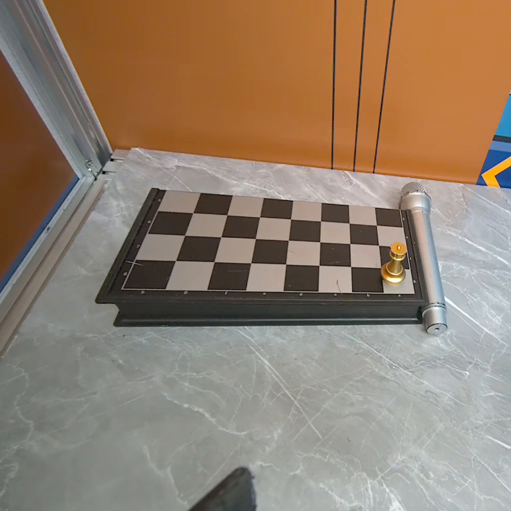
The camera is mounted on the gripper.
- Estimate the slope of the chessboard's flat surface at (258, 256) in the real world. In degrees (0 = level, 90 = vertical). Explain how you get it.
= Normal (right, down, forward): (-0.13, -0.69, -0.71)
Up: (-0.12, -0.69, -0.71)
Result: 0 degrees
